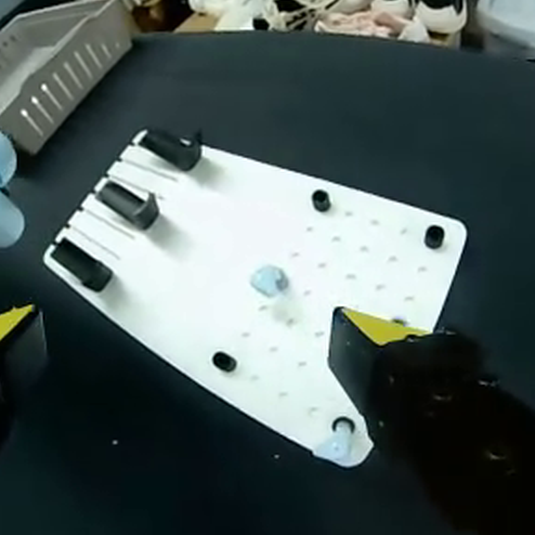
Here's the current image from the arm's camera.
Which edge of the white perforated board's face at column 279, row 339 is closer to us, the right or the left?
right

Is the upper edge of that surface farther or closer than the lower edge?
farther

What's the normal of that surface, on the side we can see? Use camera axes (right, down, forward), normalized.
(-0.24, -0.39, -0.89)

